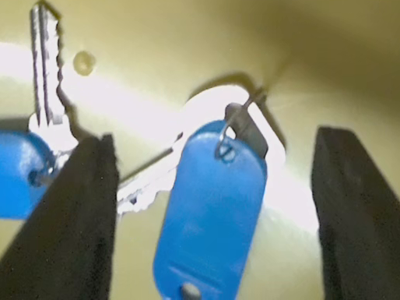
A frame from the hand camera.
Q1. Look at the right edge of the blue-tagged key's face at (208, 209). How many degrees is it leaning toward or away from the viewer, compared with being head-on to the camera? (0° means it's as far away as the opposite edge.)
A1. Toward the viewer by 11°.

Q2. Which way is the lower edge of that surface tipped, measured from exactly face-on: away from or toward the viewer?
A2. Away from the viewer.

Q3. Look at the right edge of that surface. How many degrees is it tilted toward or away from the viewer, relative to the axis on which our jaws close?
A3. Toward the viewer by 13°.

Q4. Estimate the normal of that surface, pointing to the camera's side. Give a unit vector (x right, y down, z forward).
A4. x=-0.16, y=0.48, z=-0.86

